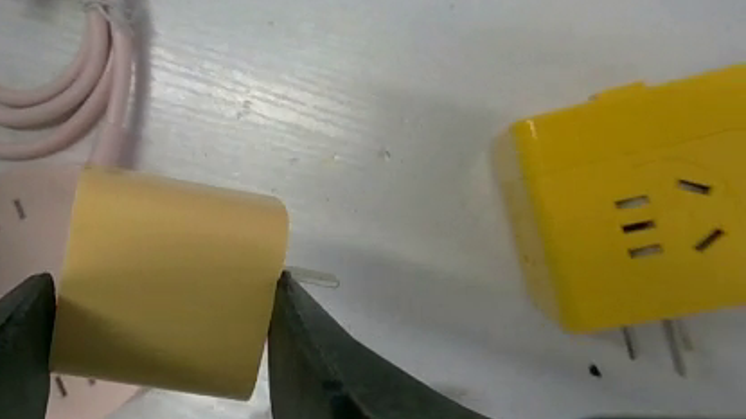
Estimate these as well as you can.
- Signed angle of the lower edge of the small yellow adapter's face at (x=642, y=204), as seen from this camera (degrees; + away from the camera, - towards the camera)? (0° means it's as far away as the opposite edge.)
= 1
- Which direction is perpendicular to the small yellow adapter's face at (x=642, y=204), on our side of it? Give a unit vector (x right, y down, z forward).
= (-0.06, 0.02, -1.00)
